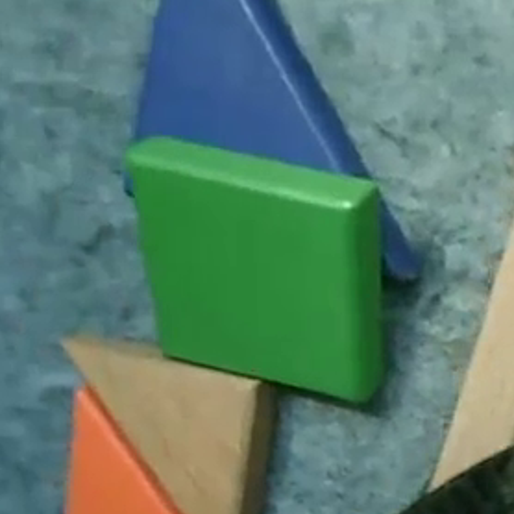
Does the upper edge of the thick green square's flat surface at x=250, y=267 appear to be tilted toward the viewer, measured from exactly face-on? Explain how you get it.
Normal (right, down, forward): x=-0.52, y=0.41, z=-0.75
Result: yes
